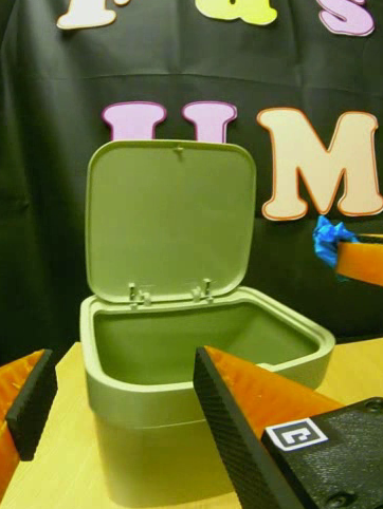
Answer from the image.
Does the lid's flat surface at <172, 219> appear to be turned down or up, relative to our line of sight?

down

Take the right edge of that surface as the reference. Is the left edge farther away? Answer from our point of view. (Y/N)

N

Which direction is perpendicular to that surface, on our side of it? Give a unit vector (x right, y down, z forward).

x=0.33, y=0.34, z=-0.88

